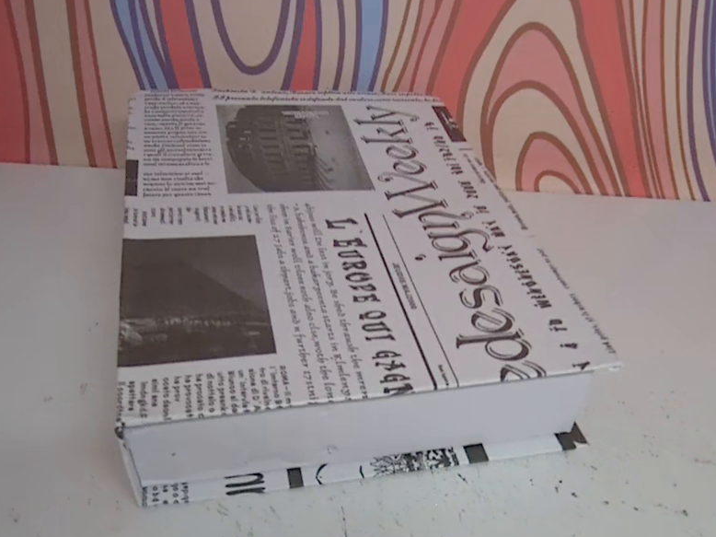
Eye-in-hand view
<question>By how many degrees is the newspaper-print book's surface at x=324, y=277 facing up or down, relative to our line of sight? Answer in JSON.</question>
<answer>{"direction": "up", "degrees": 58}</answer>
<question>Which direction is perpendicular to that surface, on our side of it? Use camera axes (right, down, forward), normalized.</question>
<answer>x=0.05, y=-0.85, z=-0.52</answer>
